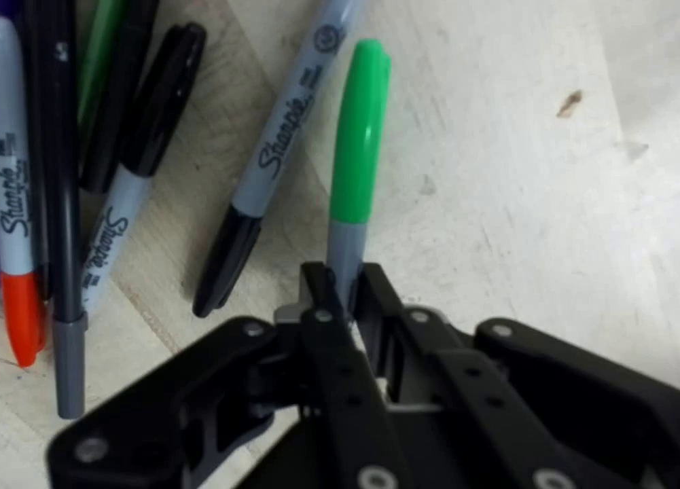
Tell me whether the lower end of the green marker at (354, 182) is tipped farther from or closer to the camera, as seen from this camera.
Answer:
farther from the camera
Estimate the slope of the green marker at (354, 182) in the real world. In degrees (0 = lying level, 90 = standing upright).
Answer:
8°
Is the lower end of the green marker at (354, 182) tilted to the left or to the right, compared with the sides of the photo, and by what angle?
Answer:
7° to the left
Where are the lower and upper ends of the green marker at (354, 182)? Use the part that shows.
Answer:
(339, 313) and (371, 39)
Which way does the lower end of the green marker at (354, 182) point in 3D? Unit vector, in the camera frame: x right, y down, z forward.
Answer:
[-0.10, 0.93, 0.35]
